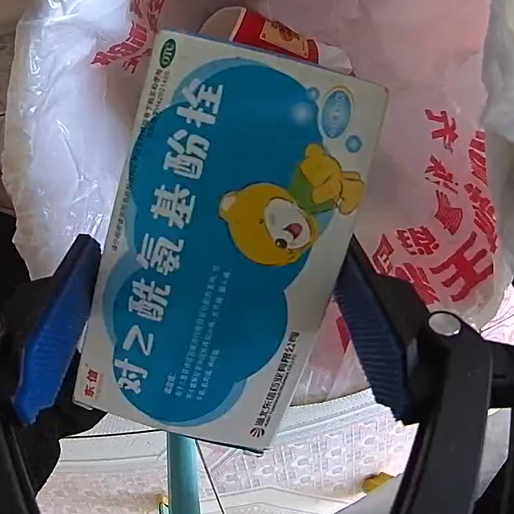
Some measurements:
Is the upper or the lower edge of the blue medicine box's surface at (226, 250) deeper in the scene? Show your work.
Normal (right, down, forward): x=0.04, y=0.27, z=-0.96
Result: lower
